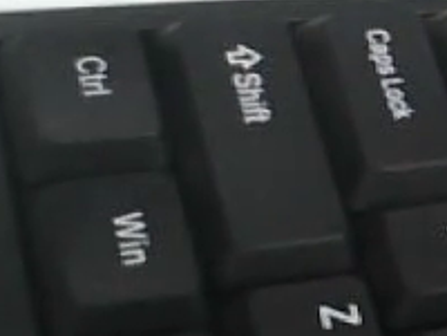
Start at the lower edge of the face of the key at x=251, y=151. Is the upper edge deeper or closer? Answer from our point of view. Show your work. Normal (right, down, forward): (-0.04, -0.61, -0.79)
Result: Deeper
